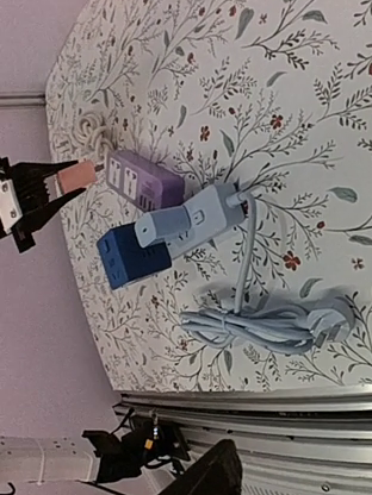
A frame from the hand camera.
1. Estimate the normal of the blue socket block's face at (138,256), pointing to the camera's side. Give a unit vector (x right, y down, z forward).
(0.51, -0.21, -0.84)
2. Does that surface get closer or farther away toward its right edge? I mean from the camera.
Farther away.
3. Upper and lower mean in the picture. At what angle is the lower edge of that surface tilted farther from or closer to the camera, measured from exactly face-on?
12 degrees closer.
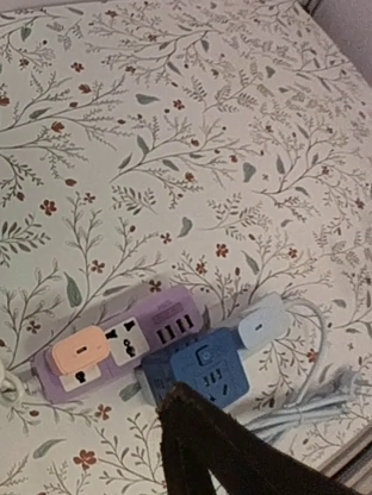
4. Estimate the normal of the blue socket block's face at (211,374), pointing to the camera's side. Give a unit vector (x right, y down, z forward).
(0.43, -0.28, -0.86)
